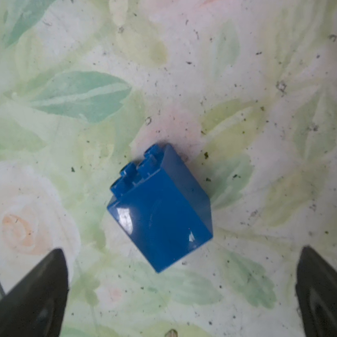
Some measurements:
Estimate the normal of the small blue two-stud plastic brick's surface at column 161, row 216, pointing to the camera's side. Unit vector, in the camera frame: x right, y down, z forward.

[-0.10, 0.40, -0.91]

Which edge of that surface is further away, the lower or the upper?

lower

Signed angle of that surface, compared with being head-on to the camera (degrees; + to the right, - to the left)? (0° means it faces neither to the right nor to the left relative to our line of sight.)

-8

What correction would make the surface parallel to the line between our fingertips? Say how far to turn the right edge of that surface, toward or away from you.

turn it away from me by 3°

